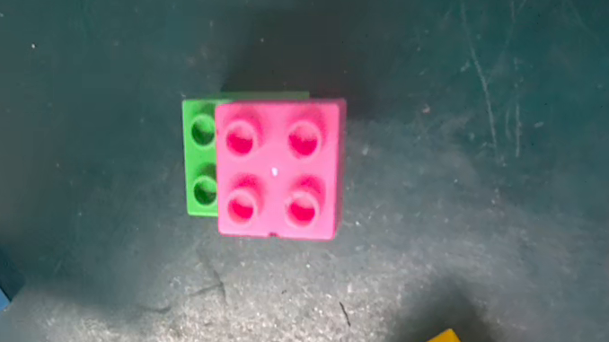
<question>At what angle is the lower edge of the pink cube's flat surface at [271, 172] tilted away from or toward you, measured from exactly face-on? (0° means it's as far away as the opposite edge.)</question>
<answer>Away by 8 degrees.</answer>
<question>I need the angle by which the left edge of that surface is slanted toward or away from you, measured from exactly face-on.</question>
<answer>Away by 11 degrees.</answer>
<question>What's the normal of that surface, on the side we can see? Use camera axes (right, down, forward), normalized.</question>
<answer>x=-0.14, y=0.14, z=-0.98</answer>
